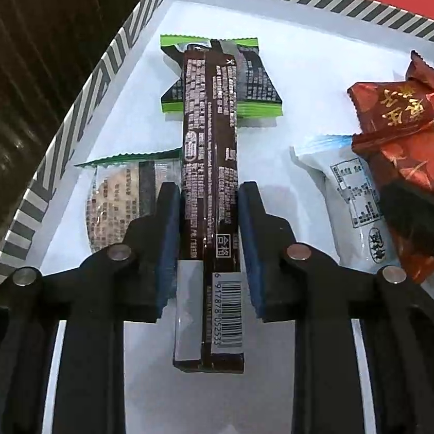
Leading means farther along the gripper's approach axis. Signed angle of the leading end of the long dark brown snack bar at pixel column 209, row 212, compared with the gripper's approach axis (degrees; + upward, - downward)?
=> 45
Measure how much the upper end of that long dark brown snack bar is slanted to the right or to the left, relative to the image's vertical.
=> 1 deg to the left.
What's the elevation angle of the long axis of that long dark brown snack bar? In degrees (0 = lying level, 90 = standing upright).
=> 5 deg.
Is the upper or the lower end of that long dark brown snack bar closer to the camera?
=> The lower end.
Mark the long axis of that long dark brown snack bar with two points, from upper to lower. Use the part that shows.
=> column 206, row 49 and column 212, row 373
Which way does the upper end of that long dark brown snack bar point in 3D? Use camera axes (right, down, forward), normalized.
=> x=-0.03, y=-0.98, z=0.19
